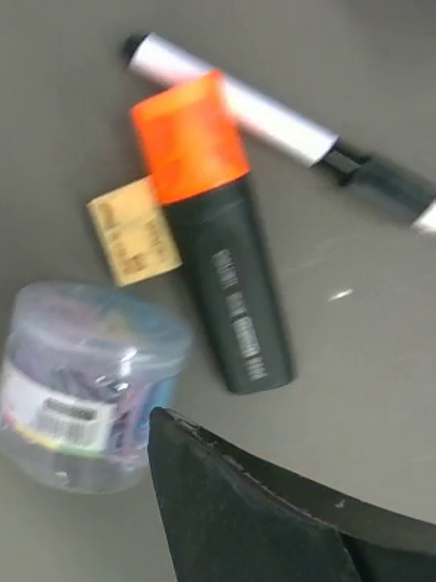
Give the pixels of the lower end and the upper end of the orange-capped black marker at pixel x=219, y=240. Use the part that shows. x=264, y=389 and x=171, y=88
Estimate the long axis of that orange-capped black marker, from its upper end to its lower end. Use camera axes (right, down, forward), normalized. (0.28, 0.91, 0.30)
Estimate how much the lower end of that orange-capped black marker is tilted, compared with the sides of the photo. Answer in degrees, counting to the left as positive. -17
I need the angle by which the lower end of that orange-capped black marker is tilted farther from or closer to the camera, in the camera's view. 14 deg farther from the camera.
